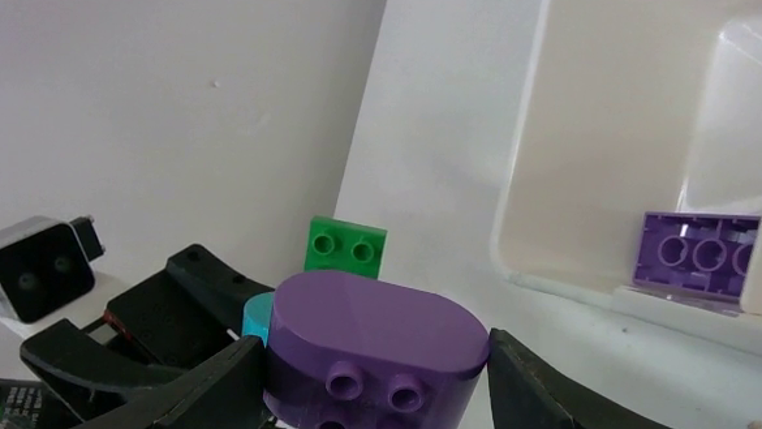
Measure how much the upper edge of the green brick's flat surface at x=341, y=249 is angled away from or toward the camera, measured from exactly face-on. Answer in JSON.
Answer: {"direction": "toward", "degrees": 5}
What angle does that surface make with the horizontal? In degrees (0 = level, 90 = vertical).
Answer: 68 degrees
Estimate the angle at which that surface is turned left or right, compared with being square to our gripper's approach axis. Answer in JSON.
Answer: {"direction": "right", "degrees": 5}
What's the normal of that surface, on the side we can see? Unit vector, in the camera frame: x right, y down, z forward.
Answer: [0.03, 0.01, -1.00]
